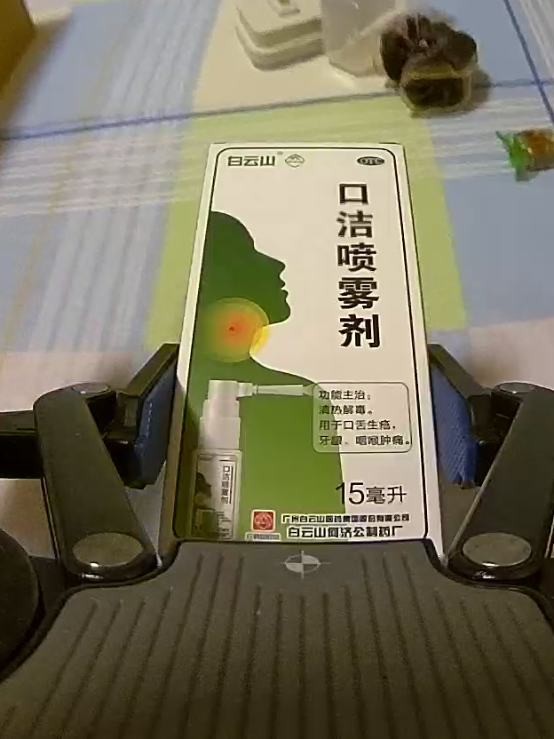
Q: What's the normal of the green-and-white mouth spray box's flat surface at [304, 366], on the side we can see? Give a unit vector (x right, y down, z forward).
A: [-0.04, -0.48, -0.88]
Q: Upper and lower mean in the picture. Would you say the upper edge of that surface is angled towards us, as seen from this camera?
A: Nope
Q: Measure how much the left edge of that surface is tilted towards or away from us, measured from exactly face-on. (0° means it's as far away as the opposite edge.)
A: 0°
